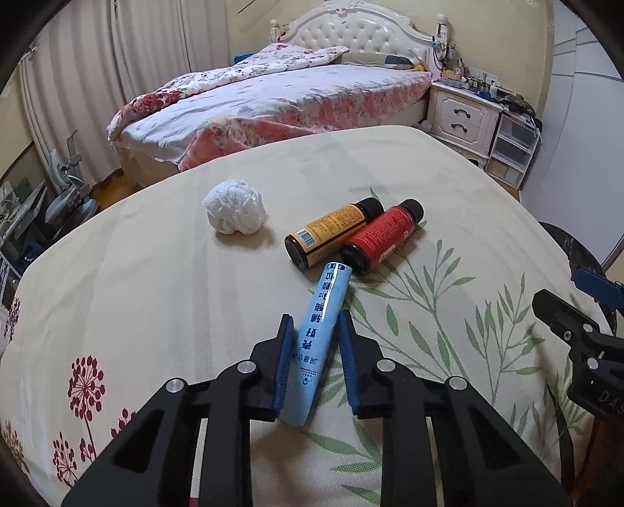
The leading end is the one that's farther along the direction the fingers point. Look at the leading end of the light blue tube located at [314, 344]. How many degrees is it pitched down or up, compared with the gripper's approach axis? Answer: 40 deg up
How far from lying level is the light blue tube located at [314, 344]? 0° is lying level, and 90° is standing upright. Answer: 3 deg
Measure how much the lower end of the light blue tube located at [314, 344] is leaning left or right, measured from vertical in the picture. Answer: 16 deg left
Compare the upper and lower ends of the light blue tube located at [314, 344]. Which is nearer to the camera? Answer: the lower end
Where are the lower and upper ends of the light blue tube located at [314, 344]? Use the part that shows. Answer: [290, 425] and [337, 262]
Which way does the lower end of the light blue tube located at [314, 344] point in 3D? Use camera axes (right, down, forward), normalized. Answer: [-0.27, 0.77, -0.57]
